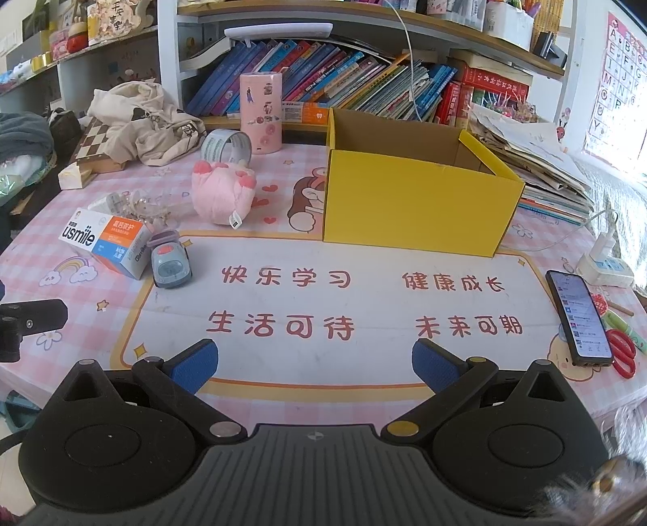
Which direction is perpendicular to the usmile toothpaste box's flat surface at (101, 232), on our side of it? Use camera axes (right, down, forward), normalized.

[-0.02, -0.49, -0.87]

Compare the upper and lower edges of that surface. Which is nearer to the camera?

lower

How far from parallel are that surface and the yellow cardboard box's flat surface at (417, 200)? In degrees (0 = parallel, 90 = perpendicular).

73 deg

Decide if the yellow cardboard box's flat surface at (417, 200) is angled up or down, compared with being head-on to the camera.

down

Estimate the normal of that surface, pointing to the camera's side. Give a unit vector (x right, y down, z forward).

[-0.04, 0.69, -0.73]

